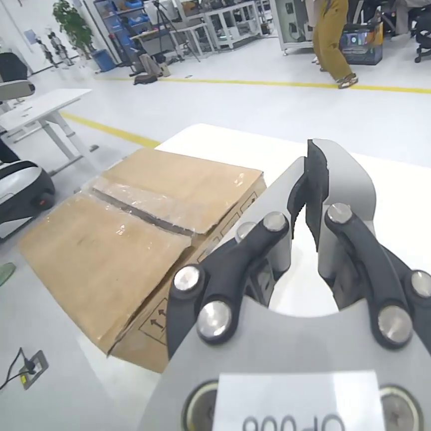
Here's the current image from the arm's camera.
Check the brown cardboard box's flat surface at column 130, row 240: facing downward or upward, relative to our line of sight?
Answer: Up
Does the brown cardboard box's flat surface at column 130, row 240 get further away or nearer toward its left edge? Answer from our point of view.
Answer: Further away
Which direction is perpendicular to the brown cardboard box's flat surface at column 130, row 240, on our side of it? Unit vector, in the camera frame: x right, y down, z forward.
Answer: x=-0.39, y=-0.63, z=-0.67
